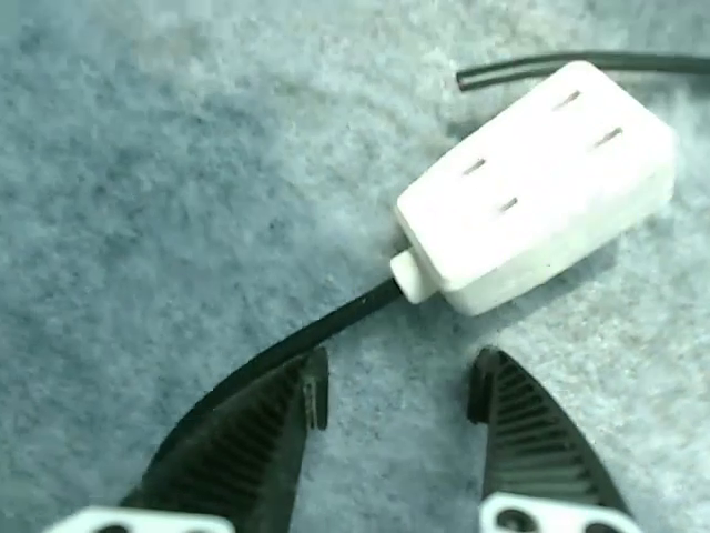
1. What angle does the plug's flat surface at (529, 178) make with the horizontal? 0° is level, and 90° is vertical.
32 degrees
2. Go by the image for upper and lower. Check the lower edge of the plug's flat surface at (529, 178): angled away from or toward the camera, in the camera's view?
toward the camera
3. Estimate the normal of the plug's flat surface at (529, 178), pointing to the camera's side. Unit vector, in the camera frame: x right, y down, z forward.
(-0.44, -0.27, -0.86)
